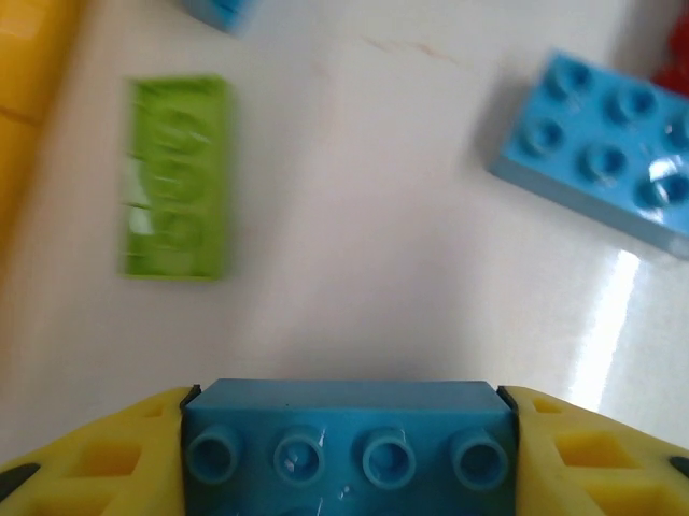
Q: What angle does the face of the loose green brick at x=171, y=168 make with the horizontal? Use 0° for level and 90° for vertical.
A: 3 degrees
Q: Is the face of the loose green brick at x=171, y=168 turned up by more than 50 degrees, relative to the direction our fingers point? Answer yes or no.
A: no
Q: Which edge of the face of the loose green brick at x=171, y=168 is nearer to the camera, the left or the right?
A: the right edge
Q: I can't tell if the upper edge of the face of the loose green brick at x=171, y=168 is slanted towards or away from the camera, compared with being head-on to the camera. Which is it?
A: away from the camera
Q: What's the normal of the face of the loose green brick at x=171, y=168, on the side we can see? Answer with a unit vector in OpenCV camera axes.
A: [-0.16, -0.09, -0.98]
